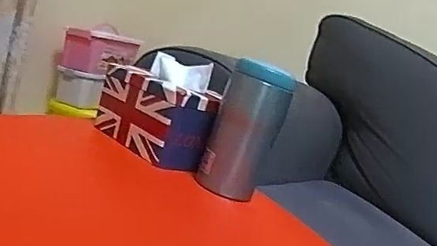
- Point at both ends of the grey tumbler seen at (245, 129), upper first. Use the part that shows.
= (271, 65) and (219, 194)
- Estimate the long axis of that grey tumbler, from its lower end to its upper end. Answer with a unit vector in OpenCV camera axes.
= (0.35, -0.93, -0.14)
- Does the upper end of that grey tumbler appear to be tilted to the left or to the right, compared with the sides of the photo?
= right
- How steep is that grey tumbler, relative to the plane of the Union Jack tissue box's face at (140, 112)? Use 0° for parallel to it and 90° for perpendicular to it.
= 2 deg
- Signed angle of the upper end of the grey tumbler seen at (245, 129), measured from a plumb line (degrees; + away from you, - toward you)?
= 0
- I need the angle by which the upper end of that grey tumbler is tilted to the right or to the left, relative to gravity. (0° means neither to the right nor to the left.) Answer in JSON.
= {"direction": "right", "degrees": 1}
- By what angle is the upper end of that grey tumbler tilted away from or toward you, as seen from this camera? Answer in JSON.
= {"direction": "toward", "degrees": 8}
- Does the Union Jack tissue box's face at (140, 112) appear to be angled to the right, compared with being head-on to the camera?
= no
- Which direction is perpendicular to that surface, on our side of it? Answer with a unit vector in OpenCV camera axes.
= (-0.73, -0.14, -0.67)
